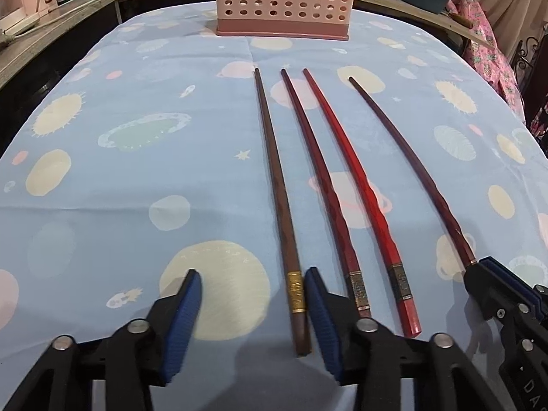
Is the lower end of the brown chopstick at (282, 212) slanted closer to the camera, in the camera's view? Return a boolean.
true

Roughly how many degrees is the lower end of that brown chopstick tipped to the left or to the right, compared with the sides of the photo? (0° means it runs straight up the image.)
to the right by 10 degrees

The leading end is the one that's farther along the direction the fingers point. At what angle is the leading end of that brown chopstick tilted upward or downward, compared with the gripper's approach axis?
upward by 40 degrees

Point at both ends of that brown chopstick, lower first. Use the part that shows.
(303, 356) and (255, 69)

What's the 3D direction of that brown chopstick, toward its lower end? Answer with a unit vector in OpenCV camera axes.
x=0.13, y=0.83, z=-0.55

